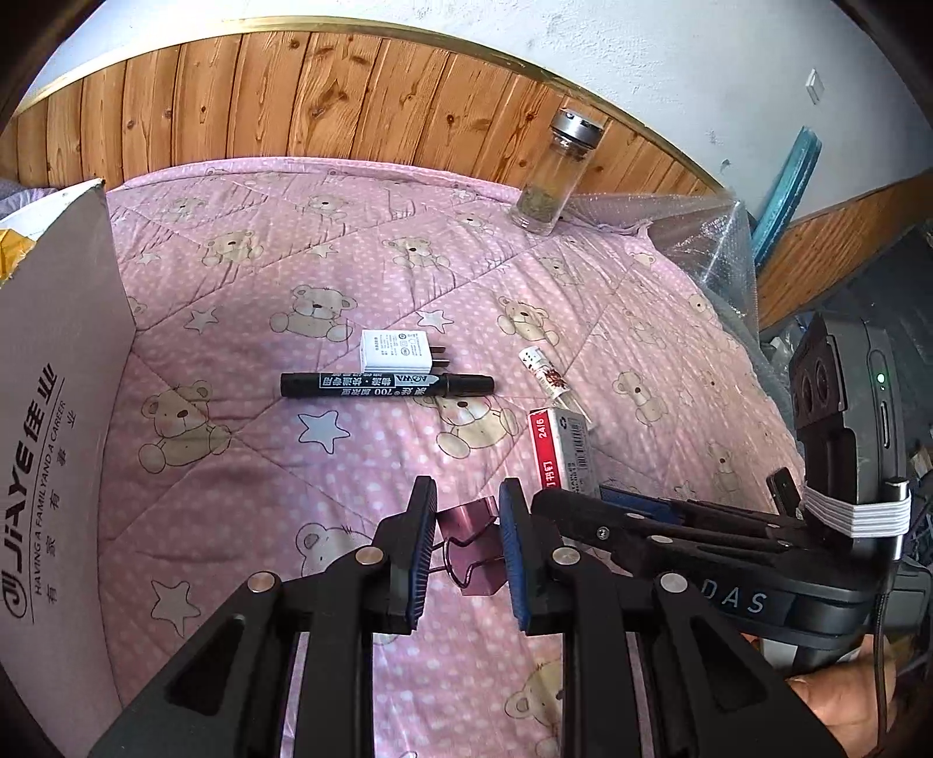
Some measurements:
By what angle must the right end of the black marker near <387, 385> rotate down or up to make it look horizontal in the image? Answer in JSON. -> {"turn": "none", "degrees": 0}
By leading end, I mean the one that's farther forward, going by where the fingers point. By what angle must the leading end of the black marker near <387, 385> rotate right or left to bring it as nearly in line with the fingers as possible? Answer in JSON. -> {"turn": "left", "degrees": 69}
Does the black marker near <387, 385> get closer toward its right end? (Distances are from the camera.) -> No
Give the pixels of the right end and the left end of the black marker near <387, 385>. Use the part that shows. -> <494, 386> and <280, 384>
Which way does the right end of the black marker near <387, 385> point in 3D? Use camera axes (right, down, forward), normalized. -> [0.92, 0.02, 0.39]
